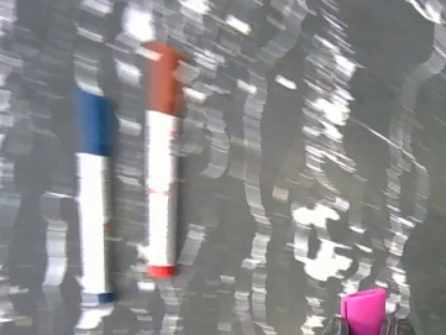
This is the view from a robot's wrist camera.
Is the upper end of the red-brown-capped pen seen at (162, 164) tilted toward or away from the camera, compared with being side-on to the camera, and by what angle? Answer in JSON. {"direction": "away", "degrees": 4}
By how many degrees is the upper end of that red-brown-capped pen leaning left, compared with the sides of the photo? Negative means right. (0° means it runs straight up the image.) -1
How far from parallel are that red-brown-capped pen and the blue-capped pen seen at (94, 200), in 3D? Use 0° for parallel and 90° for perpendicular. 2 degrees
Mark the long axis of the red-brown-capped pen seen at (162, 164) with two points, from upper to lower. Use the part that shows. (165, 43) and (159, 276)
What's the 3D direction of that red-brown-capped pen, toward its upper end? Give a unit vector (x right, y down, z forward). x=0.07, y=-1.00, z=0.06
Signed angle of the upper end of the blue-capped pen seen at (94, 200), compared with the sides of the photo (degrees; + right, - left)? 0
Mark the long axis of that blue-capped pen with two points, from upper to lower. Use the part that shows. (93, 90) and (95, 305)
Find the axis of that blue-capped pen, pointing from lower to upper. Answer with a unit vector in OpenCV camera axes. x=0.06, y=-1.00, z=0.03
